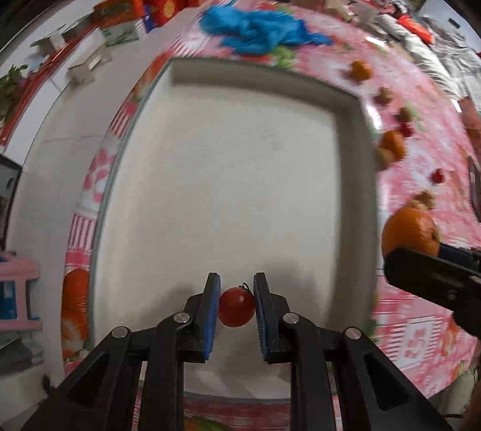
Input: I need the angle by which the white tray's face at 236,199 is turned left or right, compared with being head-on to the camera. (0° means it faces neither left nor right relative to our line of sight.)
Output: Right by 4 degrees
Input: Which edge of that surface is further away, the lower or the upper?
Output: The upper edge
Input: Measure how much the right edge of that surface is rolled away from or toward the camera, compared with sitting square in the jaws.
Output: Away from the camera by 3 degrees
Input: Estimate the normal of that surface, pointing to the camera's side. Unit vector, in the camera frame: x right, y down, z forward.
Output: x=0.08, y=-0.21, z=-0.97
